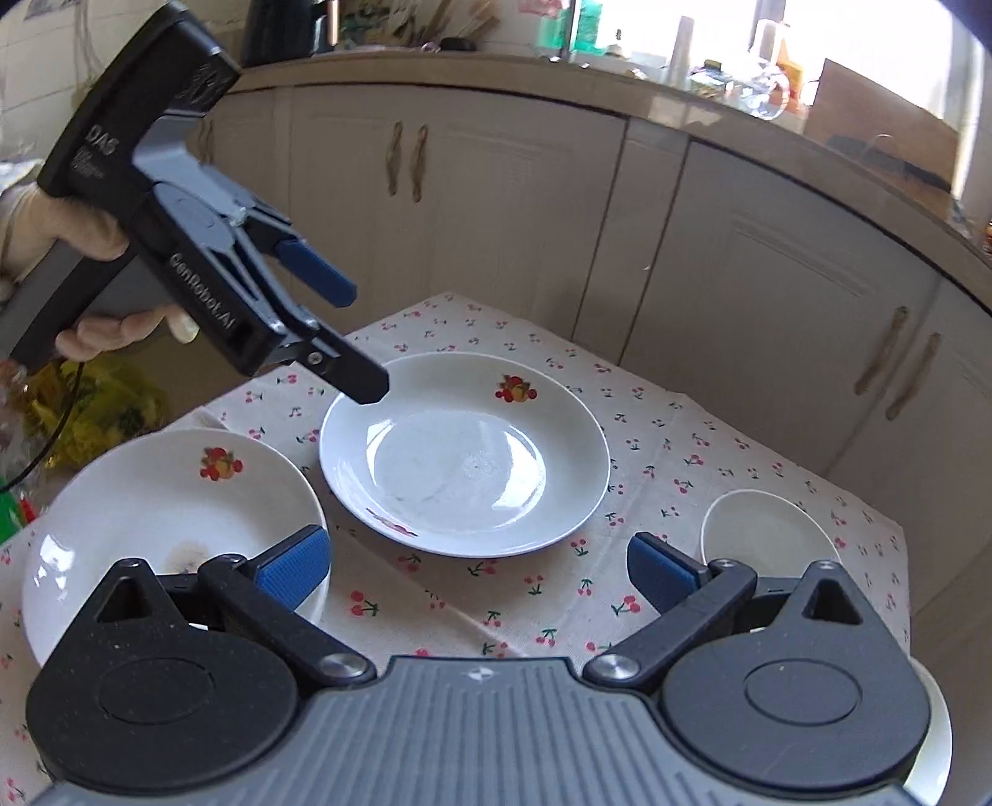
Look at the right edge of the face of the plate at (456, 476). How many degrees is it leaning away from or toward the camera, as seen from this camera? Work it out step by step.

Normal (right, down, forward): (0.15, -0.78, -0.61)
Result: Away from the camera by 7°

